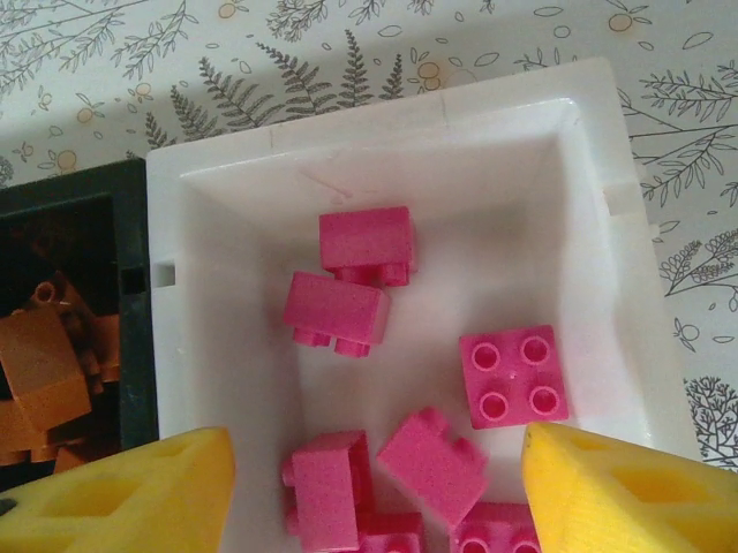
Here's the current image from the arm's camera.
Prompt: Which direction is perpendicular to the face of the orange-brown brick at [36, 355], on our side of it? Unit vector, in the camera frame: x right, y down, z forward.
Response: (0.37, -0.65, -0.66)

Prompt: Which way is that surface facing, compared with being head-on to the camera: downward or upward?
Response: up

